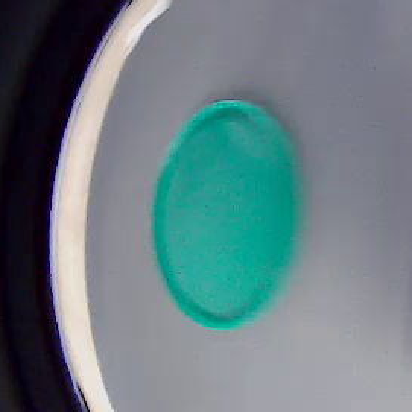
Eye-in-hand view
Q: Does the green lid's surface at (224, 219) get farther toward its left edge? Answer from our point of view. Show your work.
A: Normal (right, down, forward): x=-0.65, y=-0.08, z=-0.75
Result: Yes
